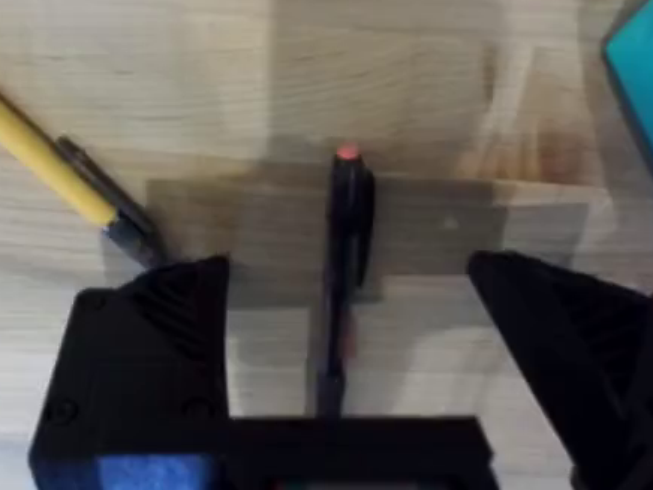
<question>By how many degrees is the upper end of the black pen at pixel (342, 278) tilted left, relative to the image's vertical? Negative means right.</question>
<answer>-6</answer>
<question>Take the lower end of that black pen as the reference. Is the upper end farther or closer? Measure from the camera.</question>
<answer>Closer</answer>
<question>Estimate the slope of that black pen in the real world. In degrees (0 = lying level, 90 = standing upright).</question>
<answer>2 degrees</answer>
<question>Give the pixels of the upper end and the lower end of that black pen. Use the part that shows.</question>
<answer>(357, 144) and (326, 417)</answer>
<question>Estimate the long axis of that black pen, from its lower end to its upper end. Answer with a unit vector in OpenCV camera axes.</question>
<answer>x=0.08, y=-0.85, z=-0.53</answer>
